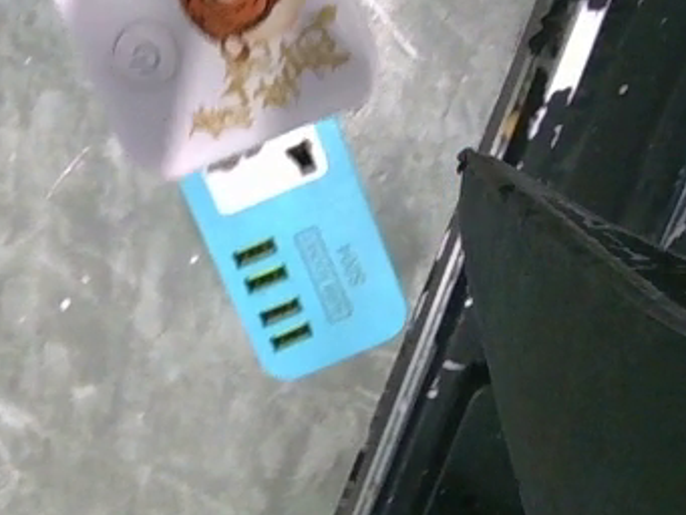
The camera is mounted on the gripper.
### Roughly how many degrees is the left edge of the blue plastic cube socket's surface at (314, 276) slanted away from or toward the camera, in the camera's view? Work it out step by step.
Normal (right, down, forward): [0.25, 0.45, -0.86]
Result: toward by 14°

